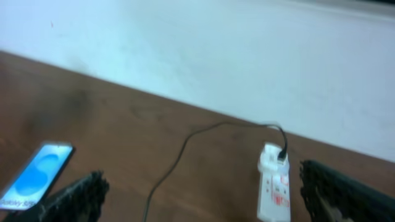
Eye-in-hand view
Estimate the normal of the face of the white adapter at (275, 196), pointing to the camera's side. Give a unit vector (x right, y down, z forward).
(0.05, -0.78, -0.62)
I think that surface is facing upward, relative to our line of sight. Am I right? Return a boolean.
true
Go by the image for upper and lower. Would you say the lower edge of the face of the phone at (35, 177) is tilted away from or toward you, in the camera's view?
toward
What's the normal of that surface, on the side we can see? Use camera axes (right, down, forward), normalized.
(0.08, -0.76, -0.65)
